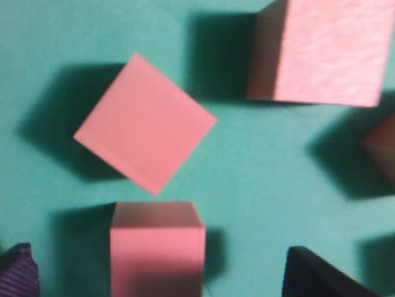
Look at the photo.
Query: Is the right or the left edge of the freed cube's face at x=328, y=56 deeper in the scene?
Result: the right edge
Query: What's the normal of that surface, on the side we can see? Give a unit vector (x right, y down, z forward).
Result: (0.12, 0.21, -0.97)
